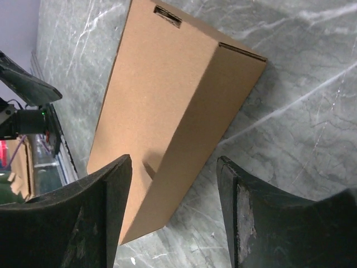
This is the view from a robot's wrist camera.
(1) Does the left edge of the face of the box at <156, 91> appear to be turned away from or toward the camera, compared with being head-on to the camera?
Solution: away
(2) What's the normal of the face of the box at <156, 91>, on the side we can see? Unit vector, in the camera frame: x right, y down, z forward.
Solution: (-0.73, 0.06, -0.68)
